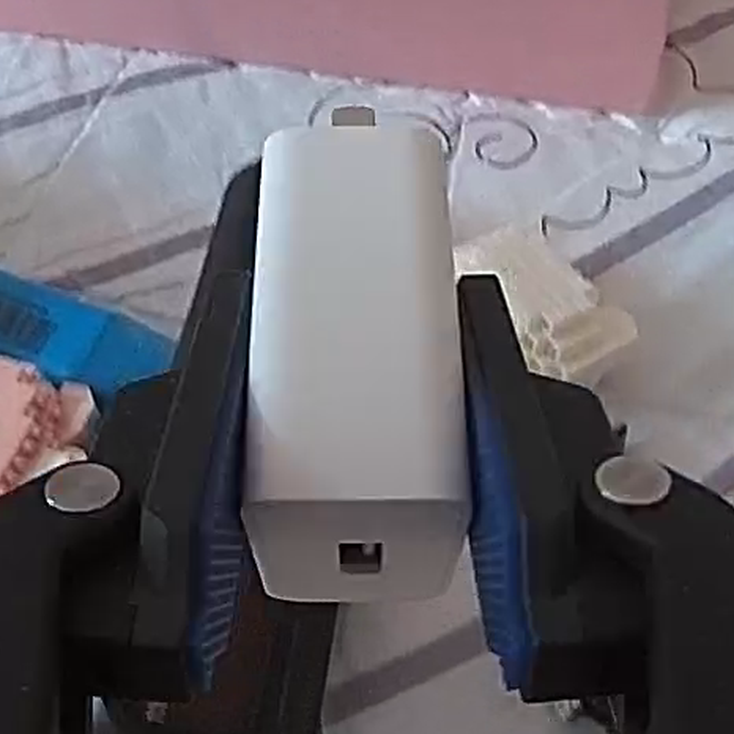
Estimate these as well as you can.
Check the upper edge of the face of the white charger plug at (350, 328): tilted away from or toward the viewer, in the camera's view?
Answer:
Away.
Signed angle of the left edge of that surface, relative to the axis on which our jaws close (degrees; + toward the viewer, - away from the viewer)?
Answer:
-3
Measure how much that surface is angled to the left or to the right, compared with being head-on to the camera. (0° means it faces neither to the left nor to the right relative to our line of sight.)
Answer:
3 deg left.
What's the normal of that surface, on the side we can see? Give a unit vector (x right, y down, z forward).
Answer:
[-0.03, -0.49, -0.87]
